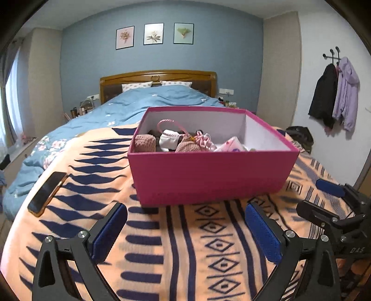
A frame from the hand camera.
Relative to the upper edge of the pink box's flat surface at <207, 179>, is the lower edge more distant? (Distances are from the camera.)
yes

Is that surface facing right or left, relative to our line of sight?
right

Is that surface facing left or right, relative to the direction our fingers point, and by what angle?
right by 7°

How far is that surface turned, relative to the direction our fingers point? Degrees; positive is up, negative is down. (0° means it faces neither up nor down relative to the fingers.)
-22

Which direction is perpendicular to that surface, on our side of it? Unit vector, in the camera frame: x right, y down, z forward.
x=0.11, y=0.52, z=-0.84

